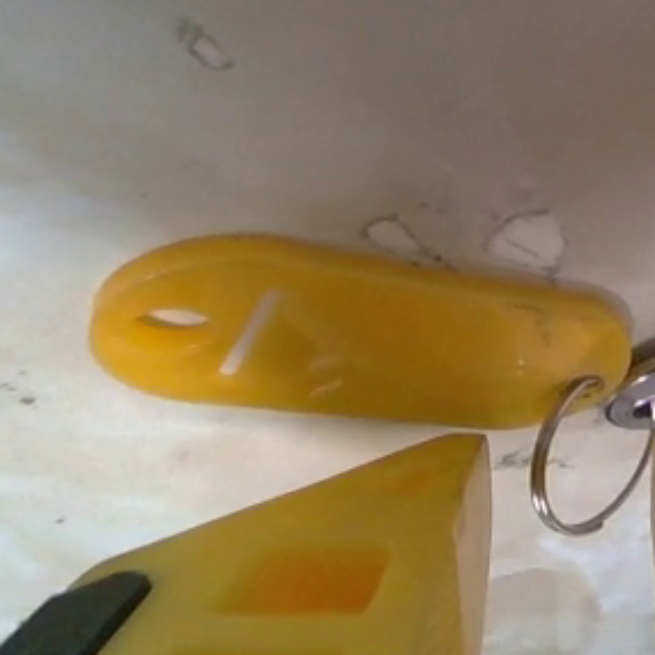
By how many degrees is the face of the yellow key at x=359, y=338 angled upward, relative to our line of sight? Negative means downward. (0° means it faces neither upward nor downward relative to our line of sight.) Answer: -57
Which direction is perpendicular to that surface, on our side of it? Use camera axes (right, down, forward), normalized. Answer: [0.04, 0.83, -0.56]
